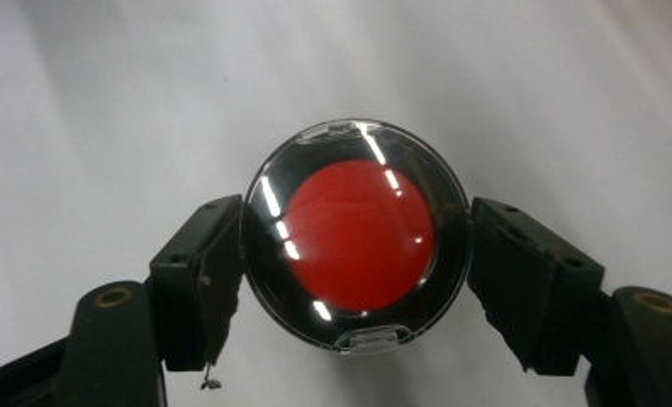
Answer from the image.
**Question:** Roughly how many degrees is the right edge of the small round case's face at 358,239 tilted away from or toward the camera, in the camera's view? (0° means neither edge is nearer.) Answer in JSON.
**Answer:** {"direction": "away", "degrees": 5}

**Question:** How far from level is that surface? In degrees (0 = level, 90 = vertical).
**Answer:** 6 deg

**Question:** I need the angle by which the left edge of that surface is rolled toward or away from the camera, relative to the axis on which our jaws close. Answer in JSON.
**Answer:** {"direction": "away", "degrees": 2}

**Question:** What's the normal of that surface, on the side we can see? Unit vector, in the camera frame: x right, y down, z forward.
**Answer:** x=0.02, y=-0.07, z=-1.00

